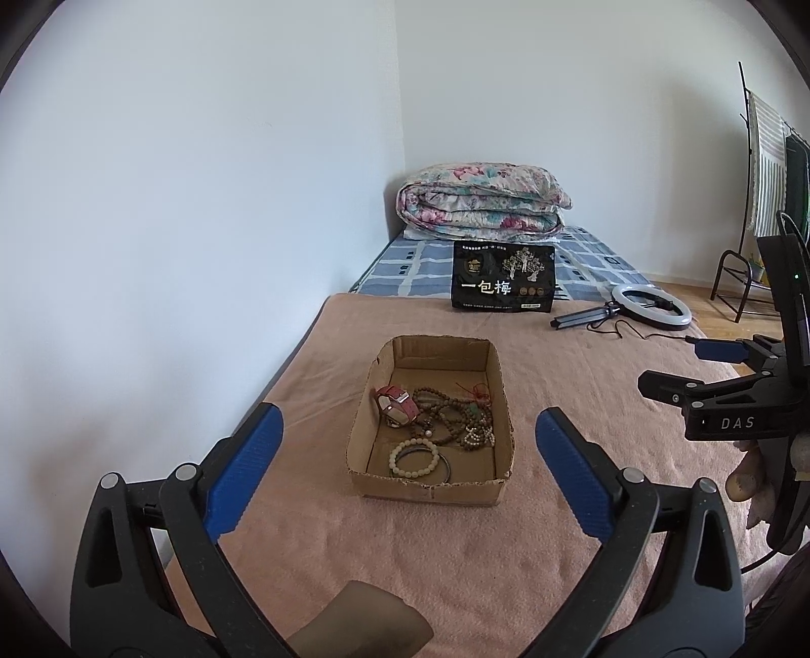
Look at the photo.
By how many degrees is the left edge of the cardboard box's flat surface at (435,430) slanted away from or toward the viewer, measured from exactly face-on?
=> 0°.
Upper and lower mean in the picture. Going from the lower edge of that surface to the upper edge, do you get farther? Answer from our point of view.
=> Yep.
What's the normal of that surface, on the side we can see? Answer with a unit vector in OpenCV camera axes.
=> (-0.06, -0.86, -0.51)
